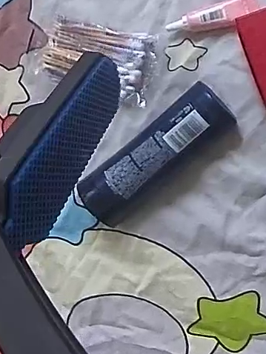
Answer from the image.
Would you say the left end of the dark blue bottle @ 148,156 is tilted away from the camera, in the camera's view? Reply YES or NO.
YES
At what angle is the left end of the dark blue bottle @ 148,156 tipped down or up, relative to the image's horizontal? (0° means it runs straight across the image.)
down by 39°
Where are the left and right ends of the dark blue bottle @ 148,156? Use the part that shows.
77,212 and 219,97
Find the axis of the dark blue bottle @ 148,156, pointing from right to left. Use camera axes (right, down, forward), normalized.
x=-0.73, y=0.61, z=0.32
